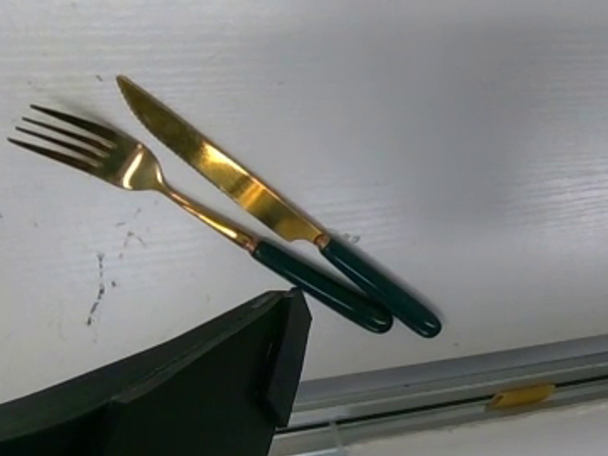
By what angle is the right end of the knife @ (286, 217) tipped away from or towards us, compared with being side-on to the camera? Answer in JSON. {"direction": "away", "degrees": 10}
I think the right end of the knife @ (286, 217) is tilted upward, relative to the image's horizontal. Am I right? Nope
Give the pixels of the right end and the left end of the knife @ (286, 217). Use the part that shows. (440, 330) and (109, 87)
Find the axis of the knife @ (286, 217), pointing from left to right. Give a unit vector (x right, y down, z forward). x=0.78, y=0.59, z=0.19
